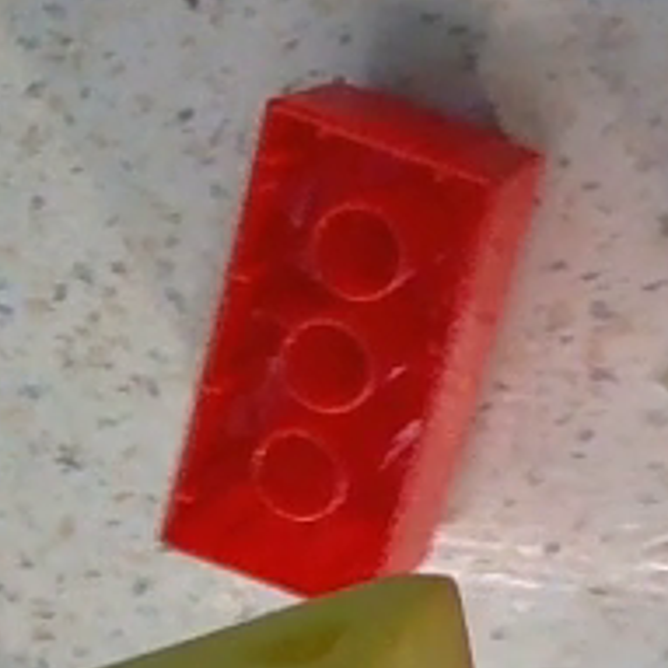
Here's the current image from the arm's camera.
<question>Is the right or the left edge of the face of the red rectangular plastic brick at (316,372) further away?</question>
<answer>The left edge</answer>
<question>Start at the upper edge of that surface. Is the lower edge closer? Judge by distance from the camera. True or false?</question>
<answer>False</answer>
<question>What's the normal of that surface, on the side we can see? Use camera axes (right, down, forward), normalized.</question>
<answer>x=-0.42, y=0.27, z=-0.87</answer>
